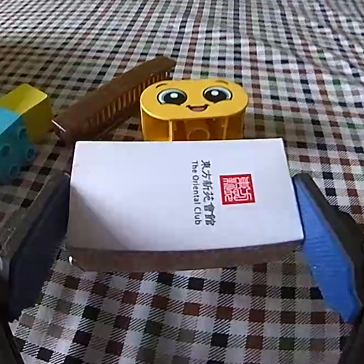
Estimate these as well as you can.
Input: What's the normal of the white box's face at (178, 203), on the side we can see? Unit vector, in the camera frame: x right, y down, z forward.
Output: x=0.02, y=-0.44, z=-0.90
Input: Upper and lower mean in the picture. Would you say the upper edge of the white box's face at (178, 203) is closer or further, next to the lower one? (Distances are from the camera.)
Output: further
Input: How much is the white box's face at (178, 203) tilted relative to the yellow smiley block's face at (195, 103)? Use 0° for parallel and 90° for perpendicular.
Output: 12 degrees
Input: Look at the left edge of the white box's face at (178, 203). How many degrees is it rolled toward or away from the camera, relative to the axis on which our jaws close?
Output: 0 degrees
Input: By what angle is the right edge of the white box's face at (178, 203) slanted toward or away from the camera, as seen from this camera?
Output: away from the camera by 1 degree
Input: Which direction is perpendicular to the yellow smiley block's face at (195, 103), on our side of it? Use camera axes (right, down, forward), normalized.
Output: x=0.00, y=-0.62, z=-0.78
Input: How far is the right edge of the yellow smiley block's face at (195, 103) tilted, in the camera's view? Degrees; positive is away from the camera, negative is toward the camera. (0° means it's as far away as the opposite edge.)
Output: 2
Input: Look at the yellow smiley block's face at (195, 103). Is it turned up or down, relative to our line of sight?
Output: up
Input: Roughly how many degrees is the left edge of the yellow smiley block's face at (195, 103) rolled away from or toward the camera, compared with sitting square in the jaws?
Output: away from the camera by 1 degree
